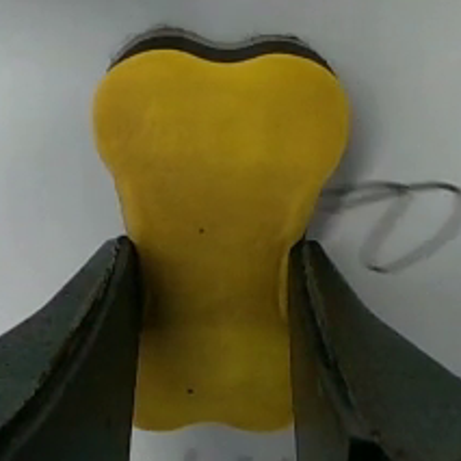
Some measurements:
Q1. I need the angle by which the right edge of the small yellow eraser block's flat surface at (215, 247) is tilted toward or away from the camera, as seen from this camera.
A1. toward by 2 degrees

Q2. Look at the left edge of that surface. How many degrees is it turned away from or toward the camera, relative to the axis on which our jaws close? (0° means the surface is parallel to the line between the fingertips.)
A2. toward by 1 degree

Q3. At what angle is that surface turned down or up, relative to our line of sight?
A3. down by 28 degrees

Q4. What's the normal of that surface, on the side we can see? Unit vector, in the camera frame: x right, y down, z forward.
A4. x=-0.02, y=0.46, z=-0.89

